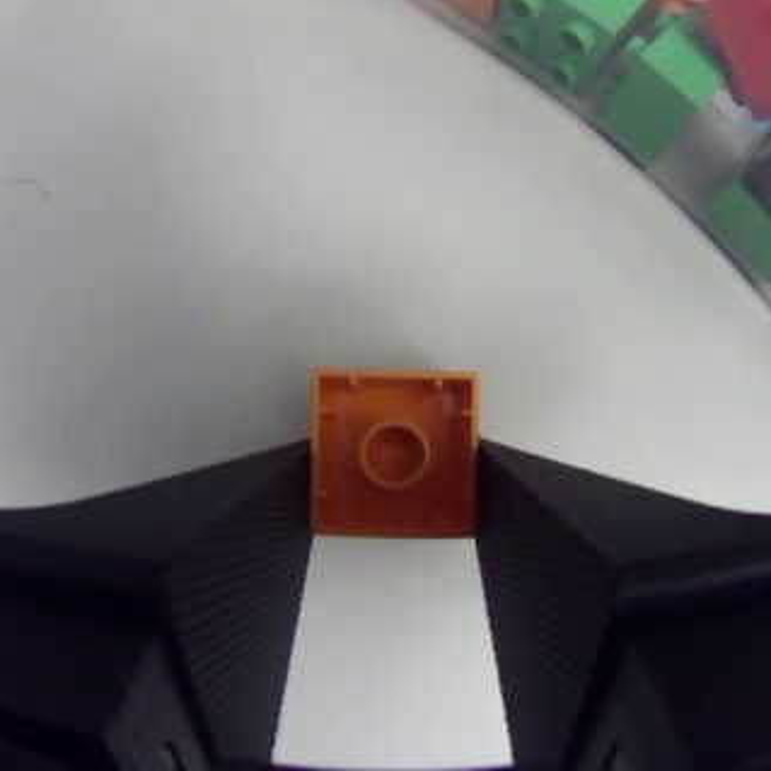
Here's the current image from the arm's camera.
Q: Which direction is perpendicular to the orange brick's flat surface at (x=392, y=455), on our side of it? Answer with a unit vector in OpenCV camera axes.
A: x=-0.02, y=-0.02, z=-1.00
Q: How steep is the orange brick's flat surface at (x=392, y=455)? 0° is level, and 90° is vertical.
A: 5°
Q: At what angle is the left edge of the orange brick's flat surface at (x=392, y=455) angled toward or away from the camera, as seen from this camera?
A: 0°
